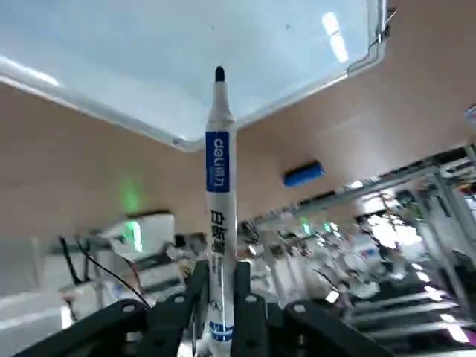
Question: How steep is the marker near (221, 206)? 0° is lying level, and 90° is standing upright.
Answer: 62 deg.

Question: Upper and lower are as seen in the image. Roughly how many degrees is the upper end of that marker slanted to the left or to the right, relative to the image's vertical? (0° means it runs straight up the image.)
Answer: 0 deg.

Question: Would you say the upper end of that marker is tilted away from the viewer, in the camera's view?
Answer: No.

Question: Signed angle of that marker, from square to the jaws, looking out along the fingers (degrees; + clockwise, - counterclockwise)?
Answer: 1

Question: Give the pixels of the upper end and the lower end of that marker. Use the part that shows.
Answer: (221, 67) and (222, 355)

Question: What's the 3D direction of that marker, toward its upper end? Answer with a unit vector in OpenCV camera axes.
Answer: (0.00, -0.99, -0.13)

